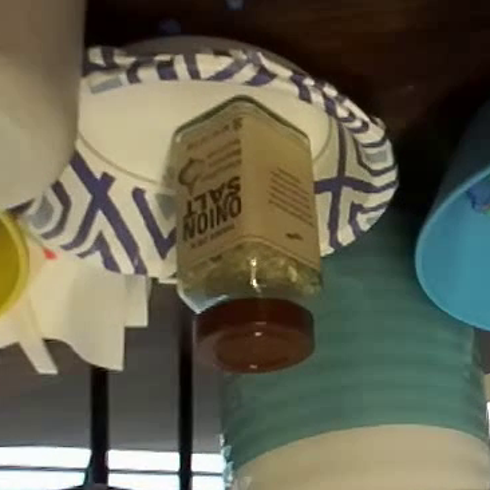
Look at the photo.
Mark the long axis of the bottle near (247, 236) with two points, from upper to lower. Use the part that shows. (241, 97) and (252, 372)
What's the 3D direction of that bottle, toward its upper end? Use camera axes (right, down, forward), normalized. [-0.02, -0.92, 0.38]
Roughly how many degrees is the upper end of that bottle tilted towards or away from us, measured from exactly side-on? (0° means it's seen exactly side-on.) Away by 23°
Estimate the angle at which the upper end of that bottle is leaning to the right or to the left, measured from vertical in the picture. Left by 2°
